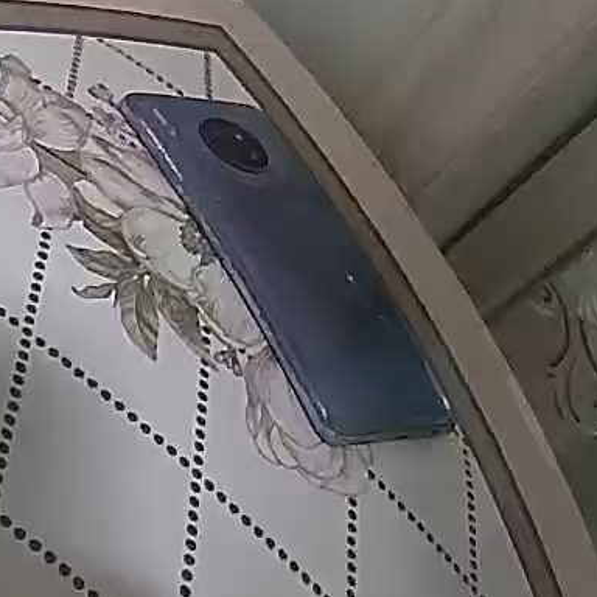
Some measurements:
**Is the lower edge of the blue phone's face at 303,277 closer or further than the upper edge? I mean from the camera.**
Closer

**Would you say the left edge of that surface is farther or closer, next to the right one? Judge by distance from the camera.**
Closer

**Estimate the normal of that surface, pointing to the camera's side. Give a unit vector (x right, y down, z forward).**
[0.56, -0.57, -0.60]

